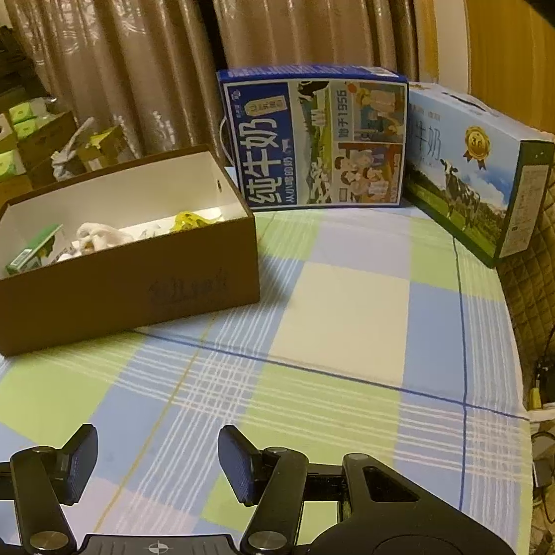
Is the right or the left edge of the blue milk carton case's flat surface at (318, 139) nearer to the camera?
left
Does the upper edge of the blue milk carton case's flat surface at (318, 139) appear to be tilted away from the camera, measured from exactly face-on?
no
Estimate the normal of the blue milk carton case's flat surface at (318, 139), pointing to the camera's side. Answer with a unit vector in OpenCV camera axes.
[0.10, 0.65, -0.76]
